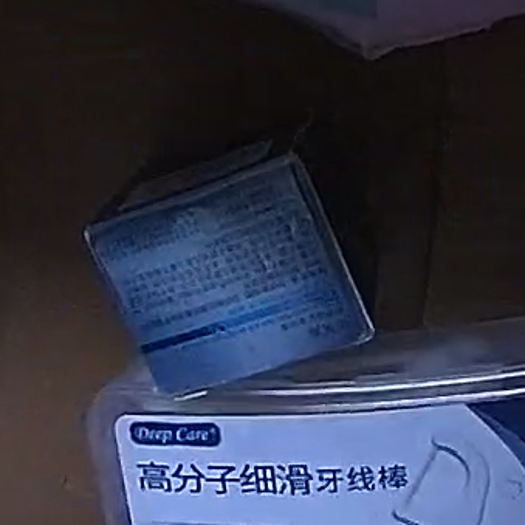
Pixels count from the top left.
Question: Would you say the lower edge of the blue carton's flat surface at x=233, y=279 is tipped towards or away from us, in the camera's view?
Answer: away

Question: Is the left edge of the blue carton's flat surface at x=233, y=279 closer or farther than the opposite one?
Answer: farther

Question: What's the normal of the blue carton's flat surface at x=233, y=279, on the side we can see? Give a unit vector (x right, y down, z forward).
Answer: (-0.16, 0.30, -0.94)

